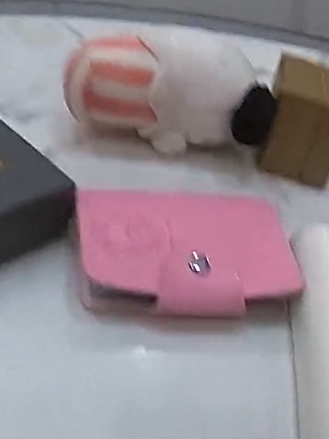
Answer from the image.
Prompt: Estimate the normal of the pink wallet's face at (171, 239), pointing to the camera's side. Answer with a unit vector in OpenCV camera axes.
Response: [0.19, -0.76, -0.62]

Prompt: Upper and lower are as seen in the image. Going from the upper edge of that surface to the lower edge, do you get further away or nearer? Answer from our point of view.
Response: Nearer.

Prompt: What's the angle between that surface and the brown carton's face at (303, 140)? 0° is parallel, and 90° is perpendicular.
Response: 89 degrees.

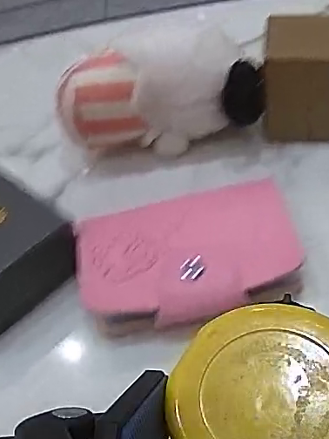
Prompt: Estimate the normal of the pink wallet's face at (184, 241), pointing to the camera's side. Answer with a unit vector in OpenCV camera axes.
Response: [-0.15, -0.74, -0.66]

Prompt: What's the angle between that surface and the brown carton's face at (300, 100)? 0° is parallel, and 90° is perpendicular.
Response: 90 degrees.

